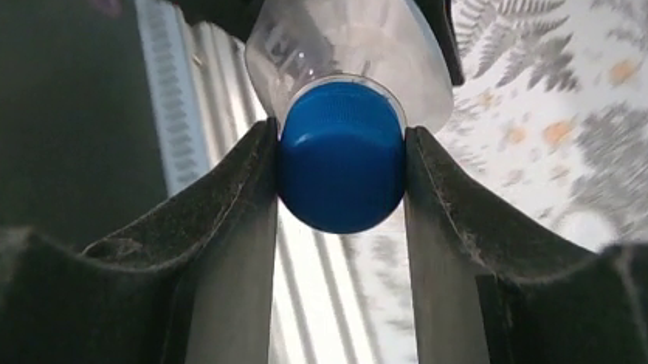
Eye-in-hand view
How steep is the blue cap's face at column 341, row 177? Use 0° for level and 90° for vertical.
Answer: 40°
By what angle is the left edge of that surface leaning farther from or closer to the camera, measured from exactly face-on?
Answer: 2° farther
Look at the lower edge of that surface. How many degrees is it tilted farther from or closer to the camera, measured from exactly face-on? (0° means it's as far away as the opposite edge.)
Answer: 31° farther
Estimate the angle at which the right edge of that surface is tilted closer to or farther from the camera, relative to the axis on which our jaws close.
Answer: 0°
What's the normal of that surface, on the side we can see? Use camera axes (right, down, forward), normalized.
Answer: [-0.05, 0.52, -0.85]
